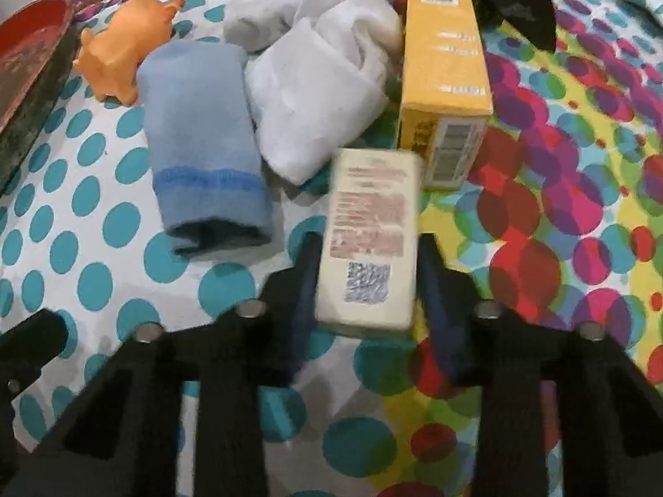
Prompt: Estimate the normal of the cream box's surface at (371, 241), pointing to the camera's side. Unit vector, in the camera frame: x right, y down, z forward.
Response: x=-0.14, y=-0.29, z=-0.95

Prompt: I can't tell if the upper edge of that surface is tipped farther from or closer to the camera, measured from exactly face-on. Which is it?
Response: farther from the camera

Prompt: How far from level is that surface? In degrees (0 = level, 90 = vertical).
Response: 3 degrees

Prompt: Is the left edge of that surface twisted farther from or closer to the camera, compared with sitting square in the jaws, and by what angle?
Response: farther from the camera by 3 degrees

